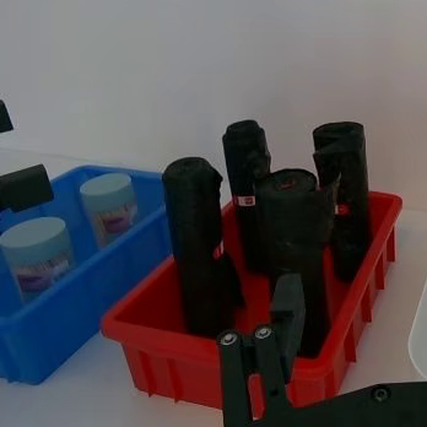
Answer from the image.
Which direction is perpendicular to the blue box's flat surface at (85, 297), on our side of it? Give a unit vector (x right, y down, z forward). [0.84, 0.21, -0.50]
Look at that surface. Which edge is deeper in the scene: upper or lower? lower
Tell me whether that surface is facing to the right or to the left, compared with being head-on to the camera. right
